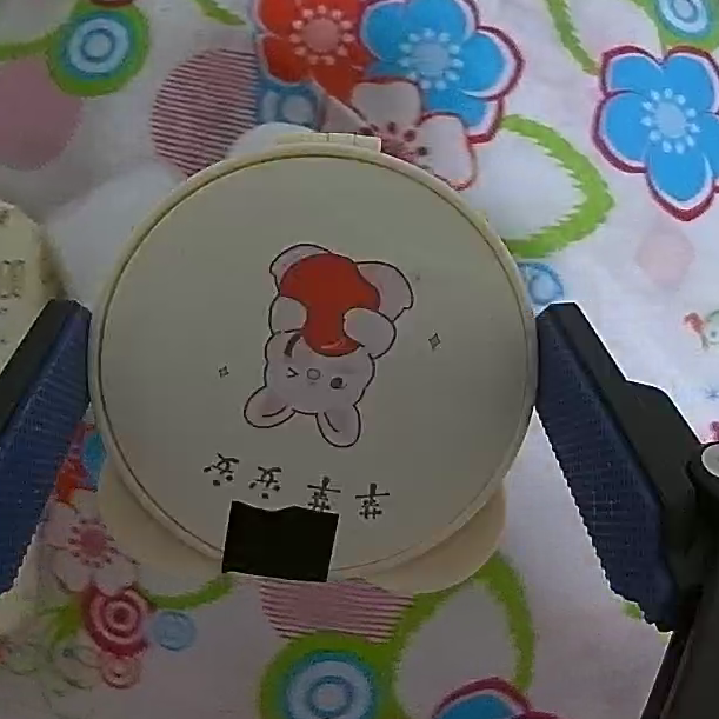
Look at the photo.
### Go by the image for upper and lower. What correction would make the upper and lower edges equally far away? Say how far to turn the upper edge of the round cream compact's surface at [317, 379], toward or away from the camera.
Turn it 8° away from the camera.

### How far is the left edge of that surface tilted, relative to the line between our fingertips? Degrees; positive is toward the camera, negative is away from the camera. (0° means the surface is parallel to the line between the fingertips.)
-1

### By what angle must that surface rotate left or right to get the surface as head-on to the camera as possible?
0°.

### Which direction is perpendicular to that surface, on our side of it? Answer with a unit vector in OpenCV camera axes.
x=0.06, y=0.11, z=-0.99

